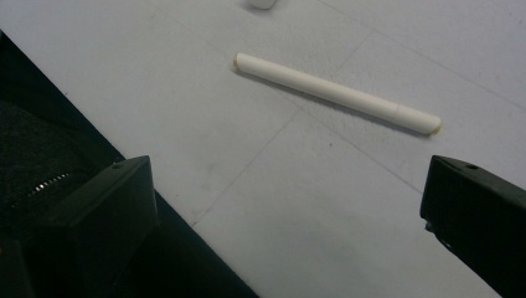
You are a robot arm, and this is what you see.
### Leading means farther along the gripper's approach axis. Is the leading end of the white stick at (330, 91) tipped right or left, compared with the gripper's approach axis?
Left.

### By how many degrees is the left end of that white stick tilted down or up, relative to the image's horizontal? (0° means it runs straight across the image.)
Up by 18°.

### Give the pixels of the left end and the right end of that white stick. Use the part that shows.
(233, 59) and (440, 128)

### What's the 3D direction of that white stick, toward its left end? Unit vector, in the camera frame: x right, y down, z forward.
(-0.91, -0.36, 0.22)

